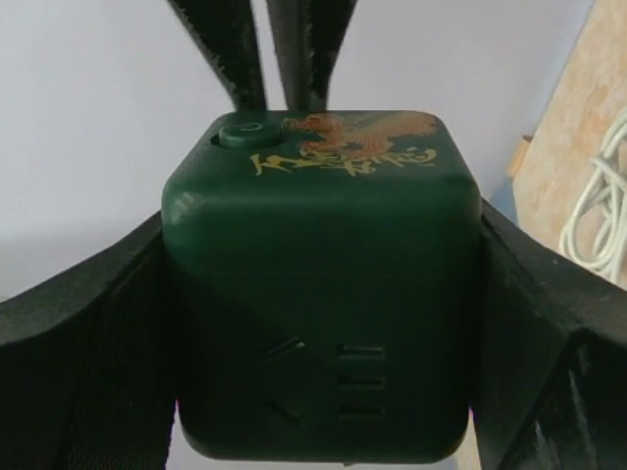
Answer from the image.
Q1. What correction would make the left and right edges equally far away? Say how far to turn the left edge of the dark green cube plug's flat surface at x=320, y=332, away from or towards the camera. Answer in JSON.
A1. {"turn": "towards", "degrees": 4}

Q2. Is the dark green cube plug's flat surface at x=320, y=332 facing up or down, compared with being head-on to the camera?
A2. Down.

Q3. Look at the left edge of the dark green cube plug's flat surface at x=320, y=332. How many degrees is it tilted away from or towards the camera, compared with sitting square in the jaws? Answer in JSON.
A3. {"direction": "away", "degrees": 2}

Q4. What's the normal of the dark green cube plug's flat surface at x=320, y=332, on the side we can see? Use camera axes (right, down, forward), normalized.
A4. [-0.06, 0.41, -0.91]

